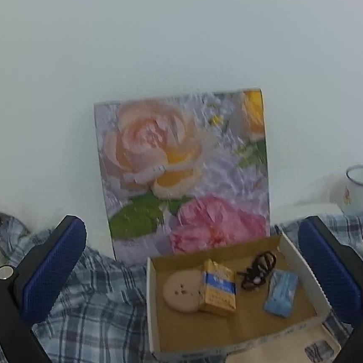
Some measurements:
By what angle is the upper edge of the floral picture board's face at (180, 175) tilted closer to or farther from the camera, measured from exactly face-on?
9° closer to the camera
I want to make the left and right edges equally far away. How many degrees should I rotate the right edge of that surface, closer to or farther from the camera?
turn it 1° closer to the camera
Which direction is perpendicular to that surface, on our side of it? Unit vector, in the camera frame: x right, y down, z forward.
(0.02, 0.18, -0.98)
